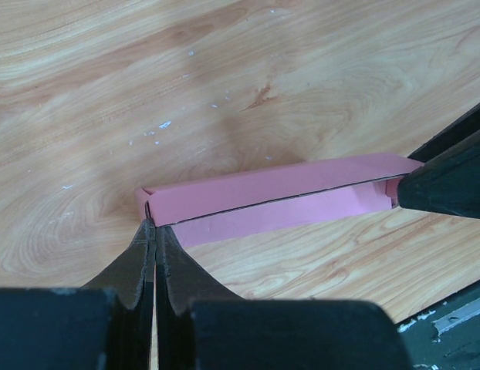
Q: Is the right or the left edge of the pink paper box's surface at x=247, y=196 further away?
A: Right.
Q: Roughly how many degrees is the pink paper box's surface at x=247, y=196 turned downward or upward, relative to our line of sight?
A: Up by 55 degrees.
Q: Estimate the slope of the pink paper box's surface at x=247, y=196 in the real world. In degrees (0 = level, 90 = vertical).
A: 58 degrees.
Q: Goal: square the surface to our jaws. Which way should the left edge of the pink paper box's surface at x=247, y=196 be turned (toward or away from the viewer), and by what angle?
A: Turn it toward the viewer by 4 degrees.
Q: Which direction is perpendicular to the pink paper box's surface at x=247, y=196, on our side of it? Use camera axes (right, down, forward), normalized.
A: [0.08, -0.83, -0.55]
